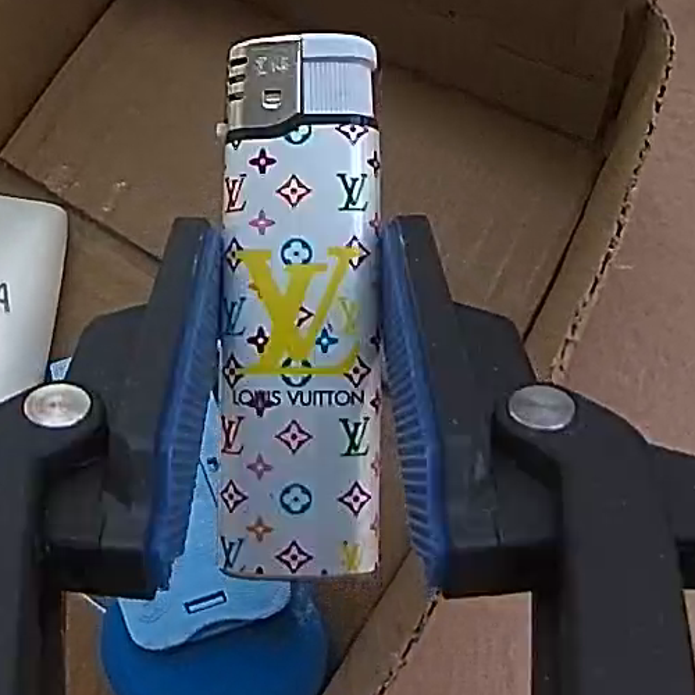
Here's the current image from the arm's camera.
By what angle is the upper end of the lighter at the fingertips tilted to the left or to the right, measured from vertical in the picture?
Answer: 0°
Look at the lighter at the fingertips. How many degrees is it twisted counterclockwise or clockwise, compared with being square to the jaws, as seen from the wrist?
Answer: 1° CCW
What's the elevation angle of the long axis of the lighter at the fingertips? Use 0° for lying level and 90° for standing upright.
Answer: 14°
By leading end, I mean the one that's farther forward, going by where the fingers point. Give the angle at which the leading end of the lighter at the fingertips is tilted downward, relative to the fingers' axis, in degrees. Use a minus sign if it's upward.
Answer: -56
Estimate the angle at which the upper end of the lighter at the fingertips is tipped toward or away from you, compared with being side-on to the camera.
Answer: 0°
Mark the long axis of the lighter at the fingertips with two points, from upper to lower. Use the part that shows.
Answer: <298, 32> and <302, 580>
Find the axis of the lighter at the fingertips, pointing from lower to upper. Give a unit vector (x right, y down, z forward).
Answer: [-0.02, -1.00, -0.05]
